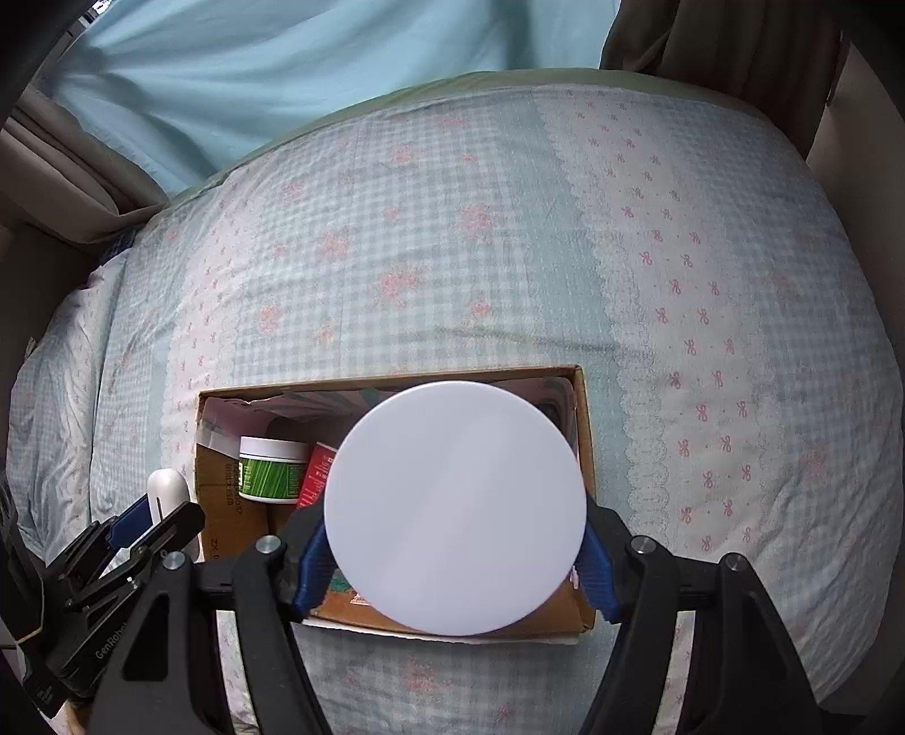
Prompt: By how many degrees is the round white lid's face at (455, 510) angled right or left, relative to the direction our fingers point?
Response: 3 degrees left.

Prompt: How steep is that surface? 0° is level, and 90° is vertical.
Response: 12 degrees.

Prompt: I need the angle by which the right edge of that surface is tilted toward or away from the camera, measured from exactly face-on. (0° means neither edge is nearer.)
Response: 2 degrees toward the camera.

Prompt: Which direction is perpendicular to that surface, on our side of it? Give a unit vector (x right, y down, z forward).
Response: [-0.04, -0.33, -0.94]

